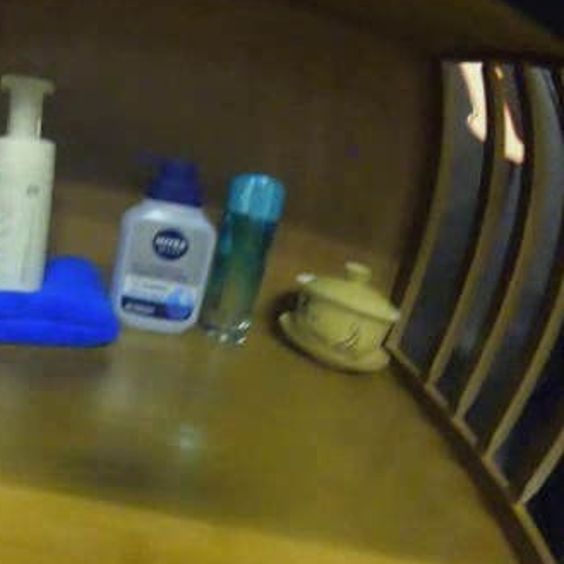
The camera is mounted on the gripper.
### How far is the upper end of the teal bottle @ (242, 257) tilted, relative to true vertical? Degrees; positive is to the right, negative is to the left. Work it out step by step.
Ends: upper (261, 174); lower (219, 341)
Axis, lower to upper (right, down, forward): (0.30, -0.92, -0.25)
Up: (0.31, -0.91, -0.26)
Result: -1

